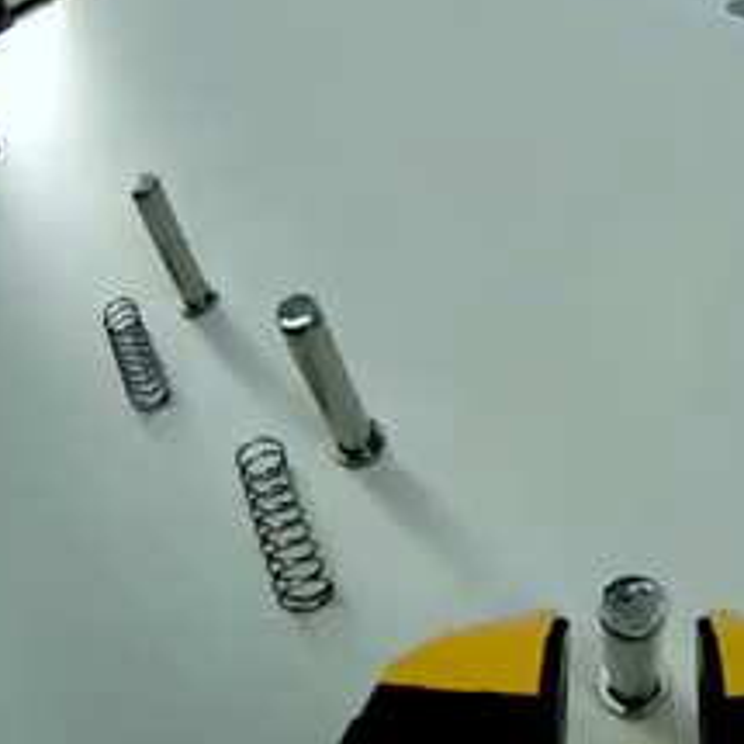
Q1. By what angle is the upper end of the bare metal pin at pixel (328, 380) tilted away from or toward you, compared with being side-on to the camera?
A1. 48 degrees toward

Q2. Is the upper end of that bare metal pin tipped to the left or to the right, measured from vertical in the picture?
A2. left

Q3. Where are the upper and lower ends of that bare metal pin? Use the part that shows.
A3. (290, 296) and (369, 463)

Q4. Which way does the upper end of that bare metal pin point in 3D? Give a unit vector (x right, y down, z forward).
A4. x=-0.26, y=-0.63, z=-0.74

